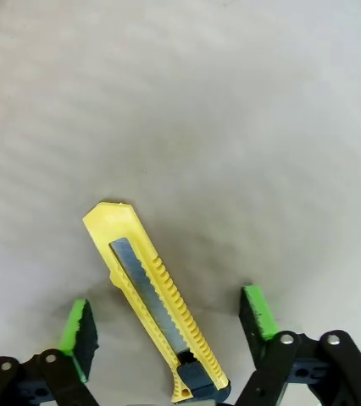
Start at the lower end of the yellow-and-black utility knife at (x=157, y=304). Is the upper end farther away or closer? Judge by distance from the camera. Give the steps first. Ends: upper (x=101, y=202); lower (x=216, y=404)
Axis, lower to upper (right, down, forward): [-0.41, -0.88, -0.26]
Result: closer
